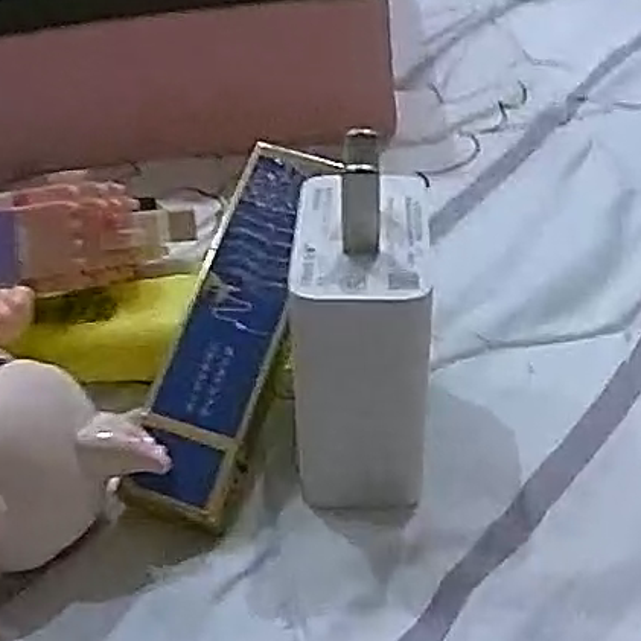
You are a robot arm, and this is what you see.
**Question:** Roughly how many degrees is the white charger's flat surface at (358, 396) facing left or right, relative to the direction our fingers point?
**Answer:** Left by 2°.

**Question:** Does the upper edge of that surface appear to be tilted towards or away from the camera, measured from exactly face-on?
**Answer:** Towards.

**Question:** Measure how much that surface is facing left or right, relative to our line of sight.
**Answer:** Left by 1°.

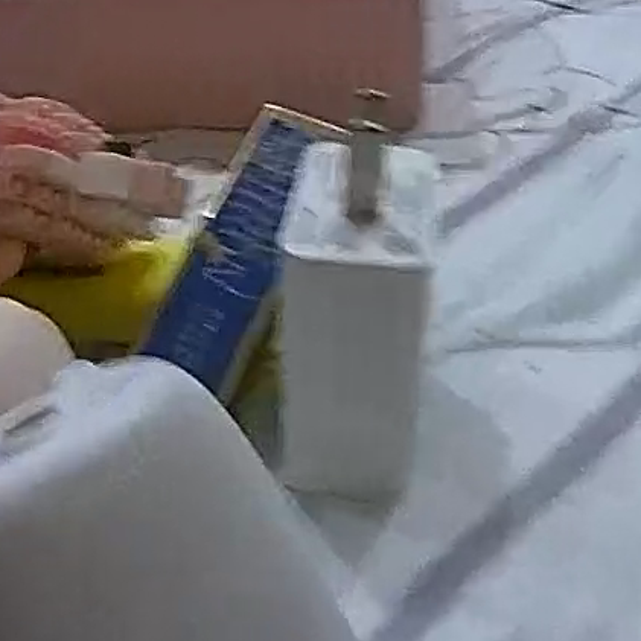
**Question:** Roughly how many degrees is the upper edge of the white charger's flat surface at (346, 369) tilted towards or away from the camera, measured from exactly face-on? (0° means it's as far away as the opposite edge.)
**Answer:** Towards by 35°.

